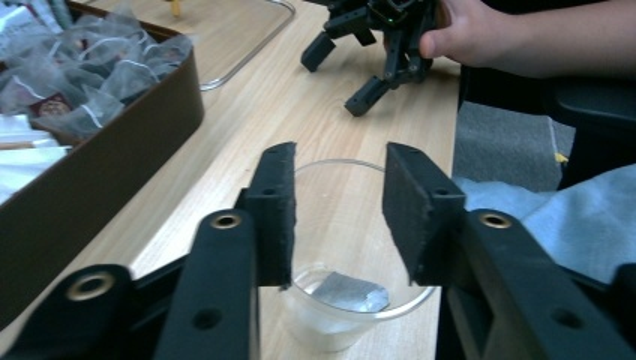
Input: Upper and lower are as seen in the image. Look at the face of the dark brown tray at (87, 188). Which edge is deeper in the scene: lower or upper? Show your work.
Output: Normal (right, down, forward): x=0.93, y=0.33, z=-0.16
Result: lower
